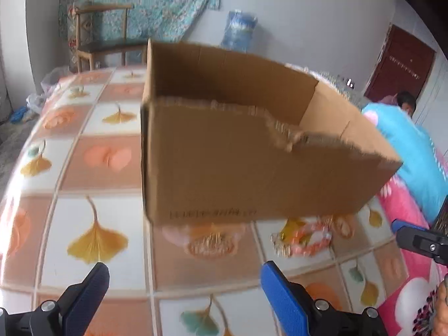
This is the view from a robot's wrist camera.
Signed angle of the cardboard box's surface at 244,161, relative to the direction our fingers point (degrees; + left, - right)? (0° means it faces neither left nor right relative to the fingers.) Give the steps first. Normal (right, down, forward): x=0.24, y=0.72, z=-0.65
Fingers: x=-0.19, y=-0.06, z=0.98
Result: -10
